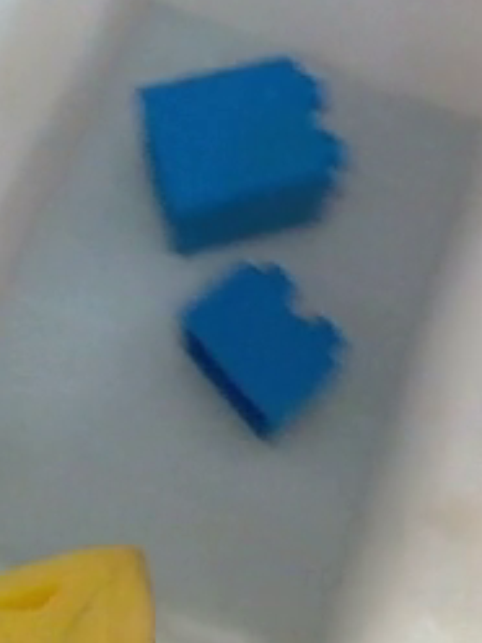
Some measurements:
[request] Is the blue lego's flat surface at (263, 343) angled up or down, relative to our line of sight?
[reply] up
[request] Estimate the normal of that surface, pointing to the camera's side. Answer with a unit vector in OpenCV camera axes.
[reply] [0.00, -0.23, -0.97]
